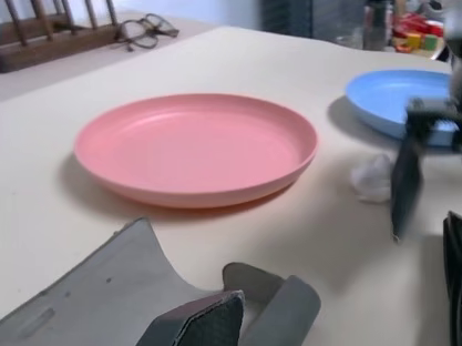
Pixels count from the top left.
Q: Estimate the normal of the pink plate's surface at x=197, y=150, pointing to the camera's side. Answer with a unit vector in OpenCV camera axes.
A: (-0.05, -0.87, -0.49)
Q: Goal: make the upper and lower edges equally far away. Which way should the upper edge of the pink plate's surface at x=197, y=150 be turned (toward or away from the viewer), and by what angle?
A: turn it toward the viewer by 63°
